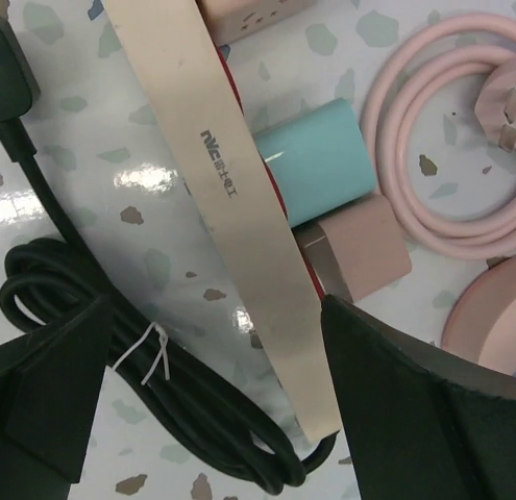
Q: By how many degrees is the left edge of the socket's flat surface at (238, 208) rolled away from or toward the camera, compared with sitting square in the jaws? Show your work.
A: Normal (right, down, forward): (0.16, 0.23, -0.96)
Line between the fingertips: (1.00, 0.00, 0.09)
Result: Toward by 4°.
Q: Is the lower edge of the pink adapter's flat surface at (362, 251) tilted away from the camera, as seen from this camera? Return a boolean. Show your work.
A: Normal (right, down, forward): (0.24, 0.18, -0.96)
Result: True
